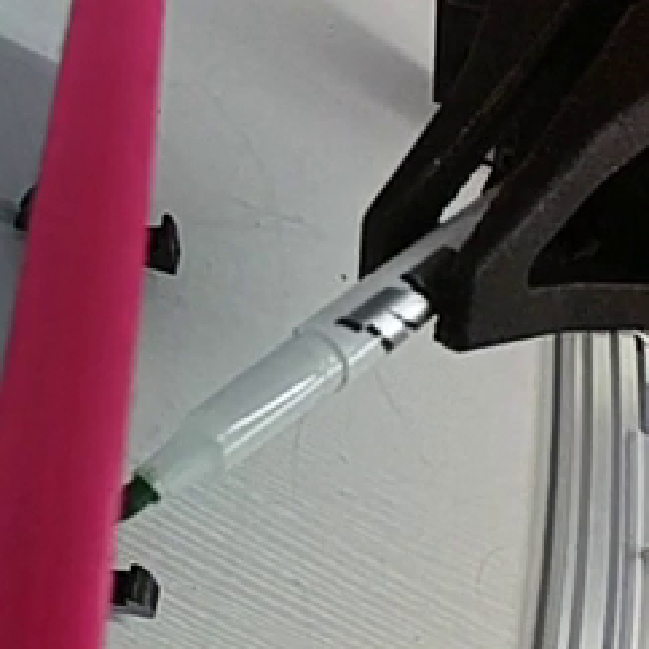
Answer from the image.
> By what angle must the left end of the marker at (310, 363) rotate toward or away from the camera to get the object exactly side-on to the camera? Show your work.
Ends: left (123, 514); right (490, 204)
Axis, right to left (right, down, forward): x=-0.67, y=0.55, z=-0.51
Result: turn it 31 degrees away from the camera
